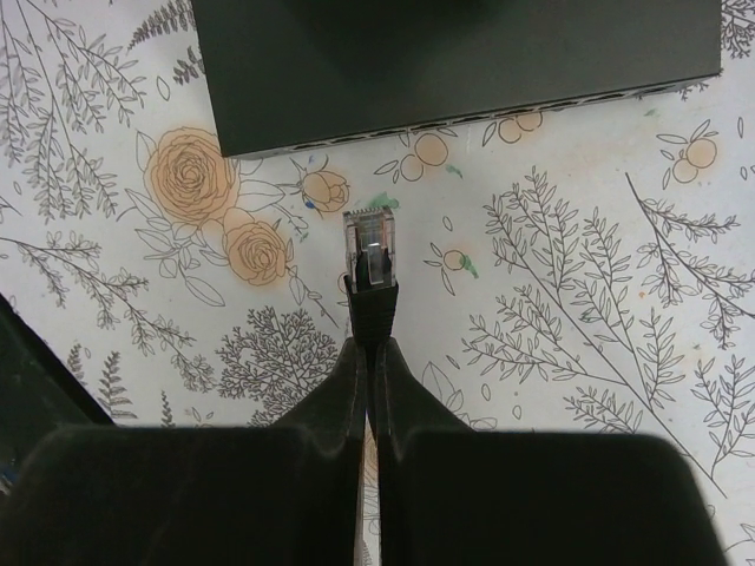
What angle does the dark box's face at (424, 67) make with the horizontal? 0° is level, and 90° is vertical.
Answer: 1°
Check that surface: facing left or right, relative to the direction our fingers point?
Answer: left
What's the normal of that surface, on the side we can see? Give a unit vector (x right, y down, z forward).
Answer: [-0.14, 0.22, -0.96]
